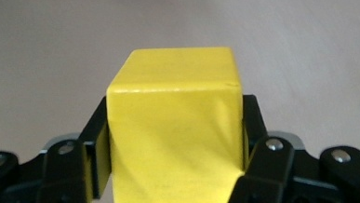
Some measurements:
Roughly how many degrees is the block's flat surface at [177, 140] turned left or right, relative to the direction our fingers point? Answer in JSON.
{"direction": "left", "degrees": 1}

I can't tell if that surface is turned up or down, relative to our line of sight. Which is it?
Down.

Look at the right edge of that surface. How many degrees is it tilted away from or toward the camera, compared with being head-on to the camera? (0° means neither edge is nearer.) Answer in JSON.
{"direction": "toward", "degrees": 5}

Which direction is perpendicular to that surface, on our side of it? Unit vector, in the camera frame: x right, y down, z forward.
x=-0.08, y=0.34, z=-0.94

